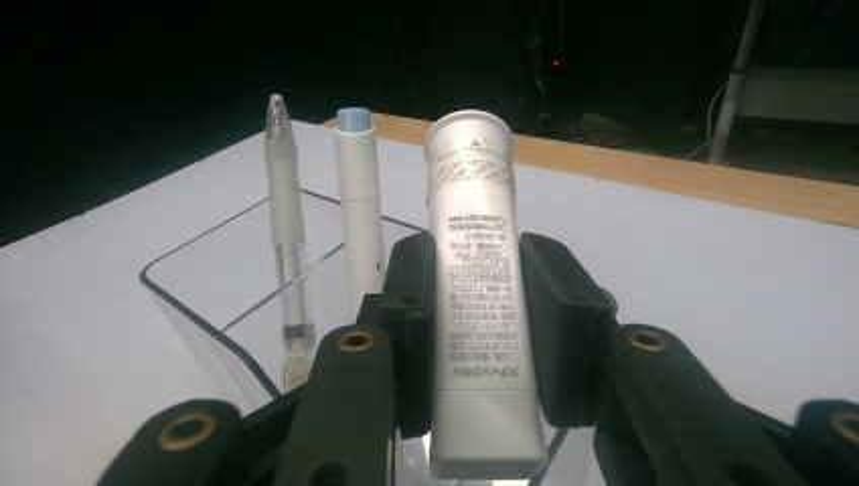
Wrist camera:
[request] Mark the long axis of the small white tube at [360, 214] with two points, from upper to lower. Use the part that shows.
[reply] [356, 108] and [364, 318]
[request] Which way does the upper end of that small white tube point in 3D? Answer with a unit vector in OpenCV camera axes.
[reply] x=0.01, y=-0.96, z=-0.28
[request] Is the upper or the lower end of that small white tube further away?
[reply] Lower.
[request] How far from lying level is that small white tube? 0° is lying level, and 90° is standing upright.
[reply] 69°.
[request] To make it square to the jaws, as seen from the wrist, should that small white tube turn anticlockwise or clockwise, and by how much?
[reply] 0°.
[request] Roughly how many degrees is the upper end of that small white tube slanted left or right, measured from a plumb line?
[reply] 12° right.
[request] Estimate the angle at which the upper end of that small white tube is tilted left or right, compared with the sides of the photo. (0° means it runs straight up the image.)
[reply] 2° left.
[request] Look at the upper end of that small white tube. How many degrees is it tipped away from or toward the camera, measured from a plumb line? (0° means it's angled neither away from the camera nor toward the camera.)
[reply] 17° away.
